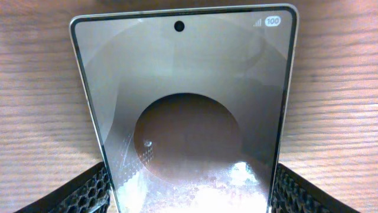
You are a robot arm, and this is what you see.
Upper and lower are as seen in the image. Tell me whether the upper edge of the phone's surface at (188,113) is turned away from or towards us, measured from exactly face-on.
towards us

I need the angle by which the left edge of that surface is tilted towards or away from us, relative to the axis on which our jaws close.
1° towards us

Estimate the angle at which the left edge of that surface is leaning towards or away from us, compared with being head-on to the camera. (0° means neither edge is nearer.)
1° towards us

